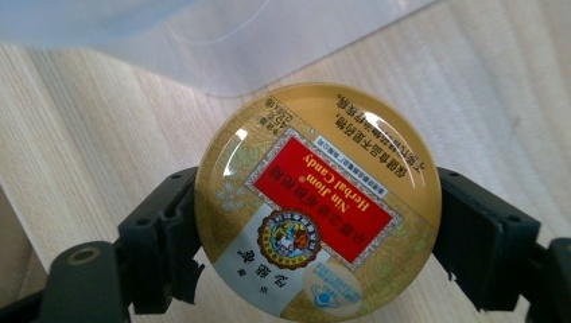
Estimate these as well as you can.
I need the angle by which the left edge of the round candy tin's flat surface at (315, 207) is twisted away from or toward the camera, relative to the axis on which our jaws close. Away from the camera by 3 degrees.
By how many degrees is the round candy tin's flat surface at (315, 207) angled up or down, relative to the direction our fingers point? Up by 11 degrees.
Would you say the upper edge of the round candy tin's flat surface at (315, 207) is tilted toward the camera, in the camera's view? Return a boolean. True
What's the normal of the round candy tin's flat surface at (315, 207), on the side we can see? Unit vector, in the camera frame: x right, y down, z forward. [-0.04, 0.13, -0.99]
